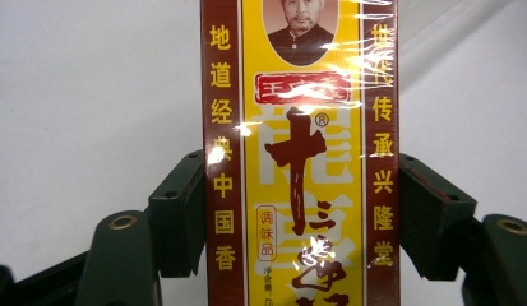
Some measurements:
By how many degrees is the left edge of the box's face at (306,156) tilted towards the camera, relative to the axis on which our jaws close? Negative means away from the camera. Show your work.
Normal (right, down, forward): [-0.04, -0.01, -1.00]
Line between the fingertips: [1.00, 0.00, -0.03]
Result: -1
